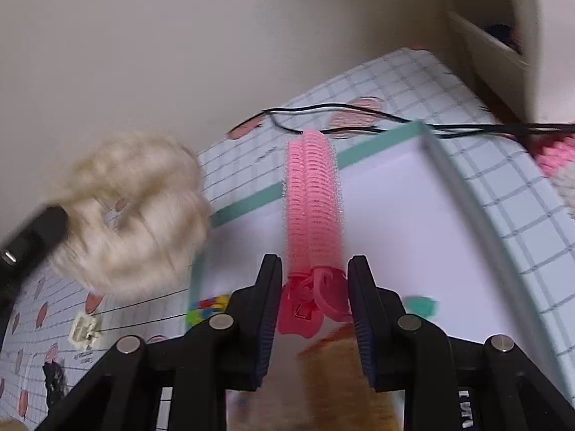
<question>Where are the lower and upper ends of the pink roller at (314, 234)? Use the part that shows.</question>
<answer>(315, 337) and (312, 131)</answer>
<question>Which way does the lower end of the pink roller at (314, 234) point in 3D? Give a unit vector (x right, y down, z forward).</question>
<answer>(-0.04, 0.83, -0.55)</answer>
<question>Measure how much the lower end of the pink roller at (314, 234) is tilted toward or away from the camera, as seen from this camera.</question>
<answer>toward by 34 degrees</answer>
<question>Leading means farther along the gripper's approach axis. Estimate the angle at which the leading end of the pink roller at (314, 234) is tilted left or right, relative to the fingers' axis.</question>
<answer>0 degrees</answer>
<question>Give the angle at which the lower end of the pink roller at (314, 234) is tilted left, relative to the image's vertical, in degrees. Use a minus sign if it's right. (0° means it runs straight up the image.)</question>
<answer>-1</answer>
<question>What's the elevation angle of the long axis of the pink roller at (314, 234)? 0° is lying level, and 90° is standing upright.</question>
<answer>4 degrees</answer>
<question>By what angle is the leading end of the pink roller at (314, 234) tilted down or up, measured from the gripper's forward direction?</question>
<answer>up by 36 degrees</answer>
